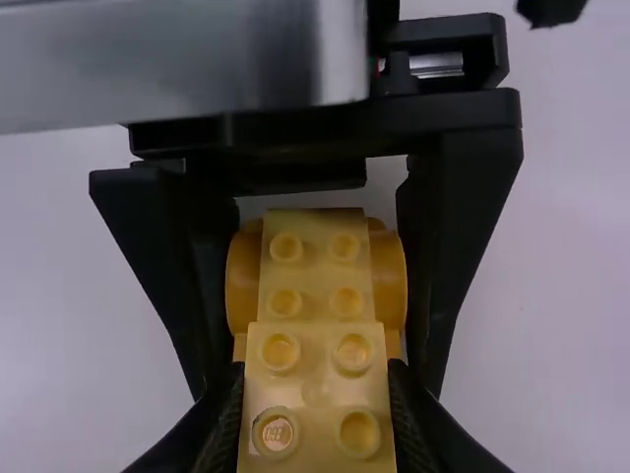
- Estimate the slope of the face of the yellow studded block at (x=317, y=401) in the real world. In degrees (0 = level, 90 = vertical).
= 2 deg
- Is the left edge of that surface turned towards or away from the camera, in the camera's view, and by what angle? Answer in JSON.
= {"direction": "towards", "degrees": 1}
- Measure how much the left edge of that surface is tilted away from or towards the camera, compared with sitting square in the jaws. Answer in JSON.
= {"direction": "towards", "degrees": 1}
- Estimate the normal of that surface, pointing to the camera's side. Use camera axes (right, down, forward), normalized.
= (0.01, -0.46, -0.89)
